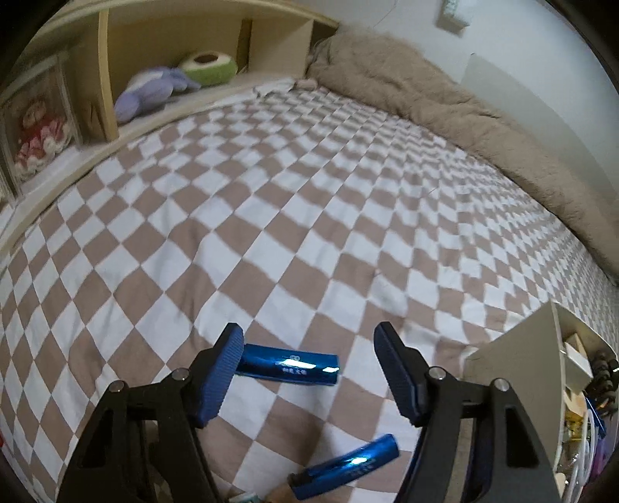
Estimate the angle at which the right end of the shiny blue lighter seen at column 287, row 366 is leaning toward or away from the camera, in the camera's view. 3 degrees away
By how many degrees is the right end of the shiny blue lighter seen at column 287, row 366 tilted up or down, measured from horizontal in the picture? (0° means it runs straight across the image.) 7 degrees down
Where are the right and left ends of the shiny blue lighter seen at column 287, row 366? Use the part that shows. column 339, row 371 and column 236, row 359
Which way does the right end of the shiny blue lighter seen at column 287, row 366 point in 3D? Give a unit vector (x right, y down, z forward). [0.99, 0.15, 0.08]
